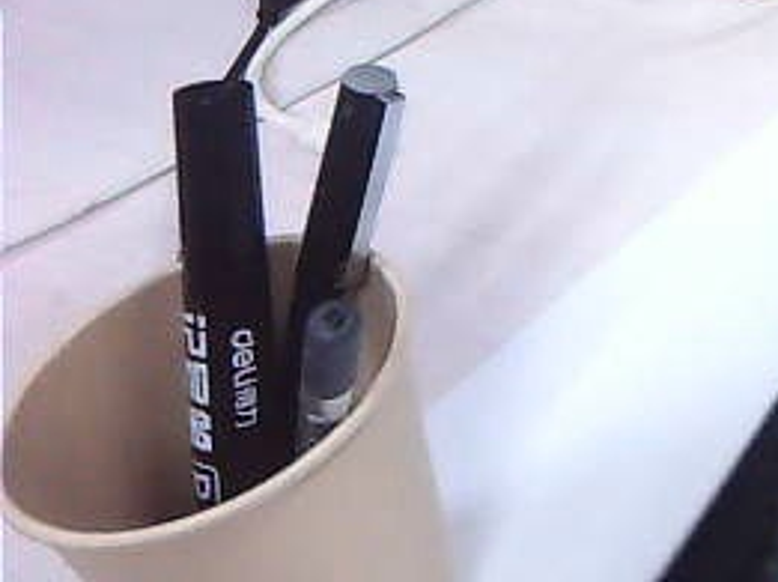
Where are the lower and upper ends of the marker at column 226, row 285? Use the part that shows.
column 242, row 498 and column 212, row 82
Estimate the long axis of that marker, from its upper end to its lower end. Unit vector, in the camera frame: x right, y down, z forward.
x=0.10, y=0.93, z=0.34
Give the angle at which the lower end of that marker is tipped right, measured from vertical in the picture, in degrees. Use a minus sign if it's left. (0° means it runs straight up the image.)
4
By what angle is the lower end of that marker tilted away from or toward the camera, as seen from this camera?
19 degrees away from the camera
